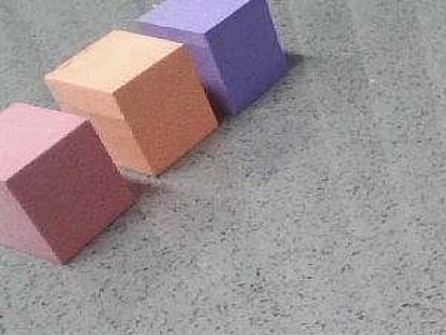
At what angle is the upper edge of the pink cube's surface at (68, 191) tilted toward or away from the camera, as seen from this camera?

toward by 13°

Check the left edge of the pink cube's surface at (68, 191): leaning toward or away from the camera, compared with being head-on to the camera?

toward

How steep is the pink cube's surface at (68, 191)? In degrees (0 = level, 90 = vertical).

89°

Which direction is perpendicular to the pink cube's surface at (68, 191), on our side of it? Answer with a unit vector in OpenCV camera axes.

[0.71, 0.17, -0.68]

